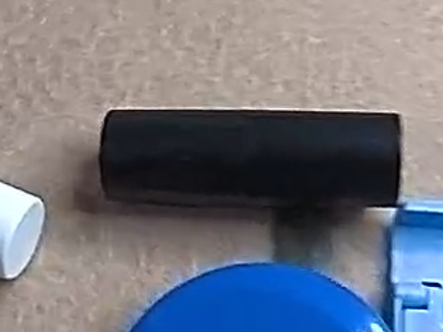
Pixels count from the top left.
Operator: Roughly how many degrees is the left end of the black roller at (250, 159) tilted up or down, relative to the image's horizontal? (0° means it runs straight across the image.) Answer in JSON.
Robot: {"direction": "up", "degrees": 2}
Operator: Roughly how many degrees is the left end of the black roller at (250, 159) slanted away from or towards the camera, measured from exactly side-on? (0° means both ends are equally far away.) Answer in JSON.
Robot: {"direction": "away", "degrees": 2}
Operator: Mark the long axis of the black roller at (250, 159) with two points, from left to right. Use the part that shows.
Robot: (100, 155) and (401, 165)
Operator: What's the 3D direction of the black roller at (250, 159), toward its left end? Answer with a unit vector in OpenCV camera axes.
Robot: (-1.00, -0.03, 0.06)
